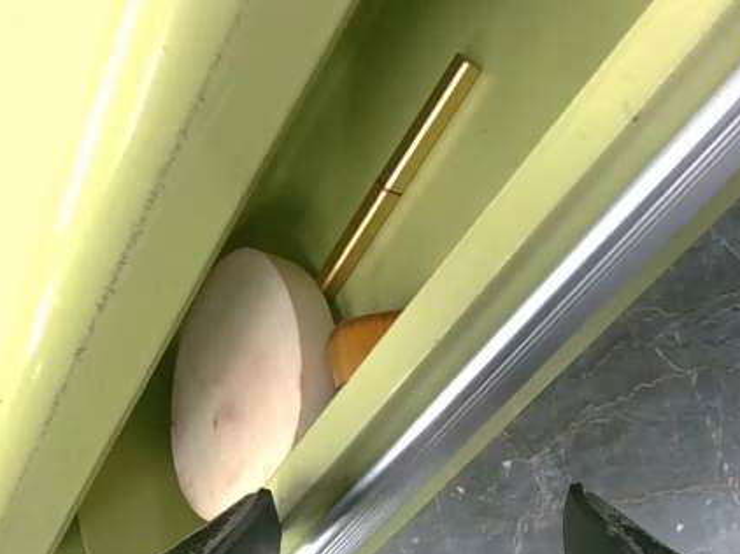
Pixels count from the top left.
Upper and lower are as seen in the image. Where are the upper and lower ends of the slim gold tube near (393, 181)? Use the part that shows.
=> (470, 60) and (322, 293)
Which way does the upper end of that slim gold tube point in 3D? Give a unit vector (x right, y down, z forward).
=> (0.51, -0.74, -0.44)
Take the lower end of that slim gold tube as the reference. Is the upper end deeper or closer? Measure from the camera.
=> Closer.
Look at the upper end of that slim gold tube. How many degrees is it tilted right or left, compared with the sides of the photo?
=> 33 degrees right.
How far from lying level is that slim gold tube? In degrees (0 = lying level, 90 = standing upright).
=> 1 degree.
